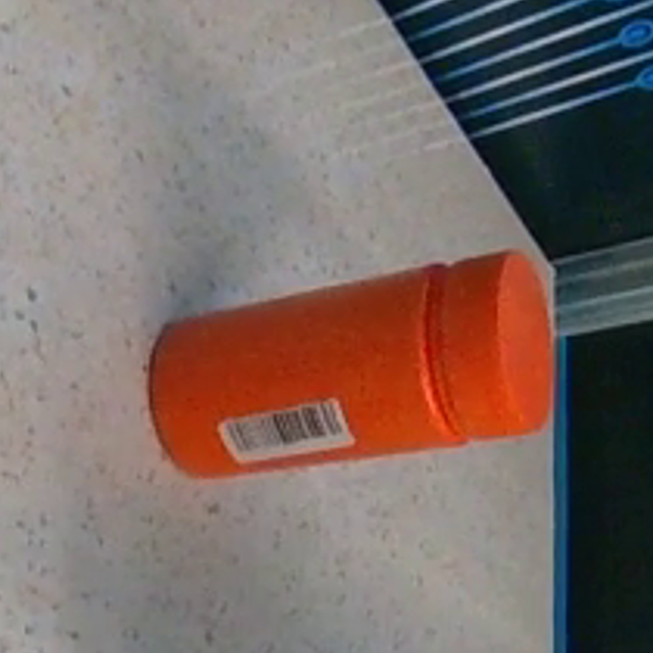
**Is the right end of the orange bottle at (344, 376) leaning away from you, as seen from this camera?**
no

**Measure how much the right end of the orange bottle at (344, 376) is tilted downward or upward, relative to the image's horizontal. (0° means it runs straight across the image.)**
up by 10 deg

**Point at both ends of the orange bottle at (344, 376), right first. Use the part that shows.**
(553, 339) and (152, 410)

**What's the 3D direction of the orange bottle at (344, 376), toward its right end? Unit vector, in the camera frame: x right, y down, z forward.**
(0.91, -0.16, -0.39)

